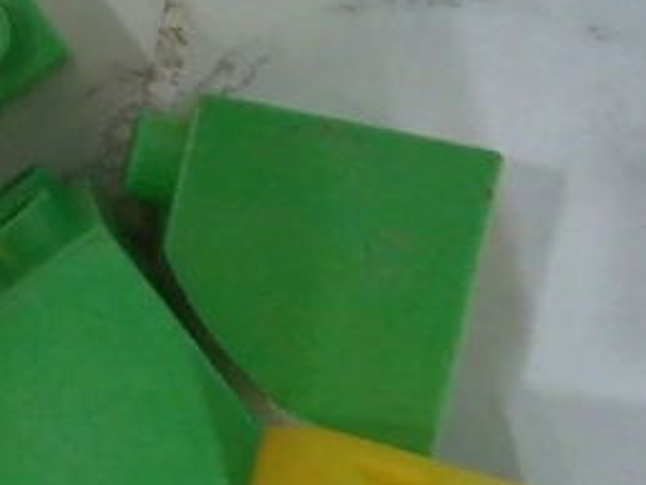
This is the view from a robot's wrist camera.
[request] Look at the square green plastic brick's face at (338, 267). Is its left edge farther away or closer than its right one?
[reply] Closer
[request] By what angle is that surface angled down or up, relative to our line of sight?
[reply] 9° down
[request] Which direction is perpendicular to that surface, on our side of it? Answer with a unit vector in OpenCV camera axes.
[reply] x=0.18, y=0.14, z=-0.97
